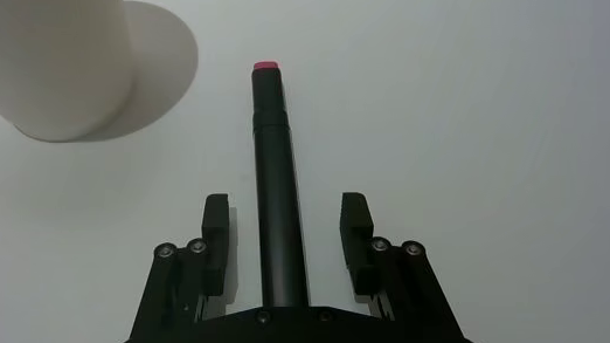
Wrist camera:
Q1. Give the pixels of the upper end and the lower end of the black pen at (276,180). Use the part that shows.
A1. (265,62) and (287,307)

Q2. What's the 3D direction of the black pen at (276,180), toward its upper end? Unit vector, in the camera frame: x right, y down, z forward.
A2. (-0.11, -0.87, 0.47)

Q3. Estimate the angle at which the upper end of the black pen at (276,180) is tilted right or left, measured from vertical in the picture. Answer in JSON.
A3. {"direction": "left", "degrees": 5}

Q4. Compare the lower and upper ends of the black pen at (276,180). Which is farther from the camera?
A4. Upper

